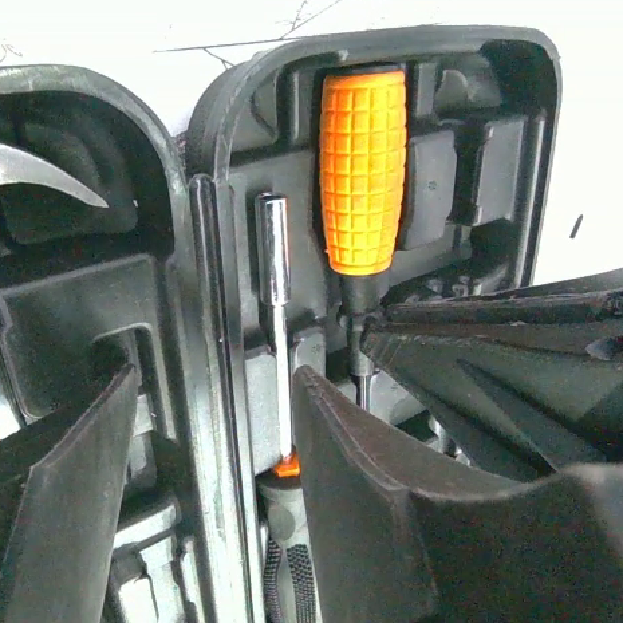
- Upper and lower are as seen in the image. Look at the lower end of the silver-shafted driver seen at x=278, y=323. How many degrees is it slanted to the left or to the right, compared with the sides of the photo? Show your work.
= Ends: lower x=288, y=457; upper x=269, y=192
Result: 4° right
